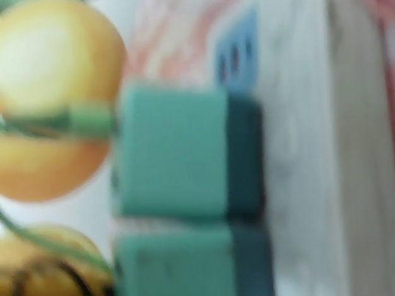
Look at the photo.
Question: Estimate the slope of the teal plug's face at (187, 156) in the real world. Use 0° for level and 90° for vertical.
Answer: 75 degrees.

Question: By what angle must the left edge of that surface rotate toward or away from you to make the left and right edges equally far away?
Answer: Turn it away from me by 7 degrees.

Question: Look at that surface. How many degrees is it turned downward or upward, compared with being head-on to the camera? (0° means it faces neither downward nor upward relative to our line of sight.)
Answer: Up by 14 degrees.

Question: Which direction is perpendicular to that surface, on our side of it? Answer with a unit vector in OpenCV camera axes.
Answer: x=0.14, y=-0.25, z=-0.96

